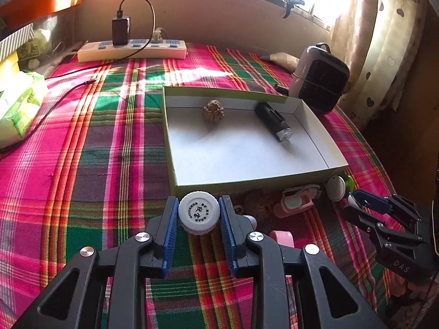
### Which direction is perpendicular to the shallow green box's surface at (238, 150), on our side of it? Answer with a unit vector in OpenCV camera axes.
[0.26, -0.57, -0.78]

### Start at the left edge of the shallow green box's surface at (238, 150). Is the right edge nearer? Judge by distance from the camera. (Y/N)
N

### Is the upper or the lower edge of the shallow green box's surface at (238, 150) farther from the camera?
upper

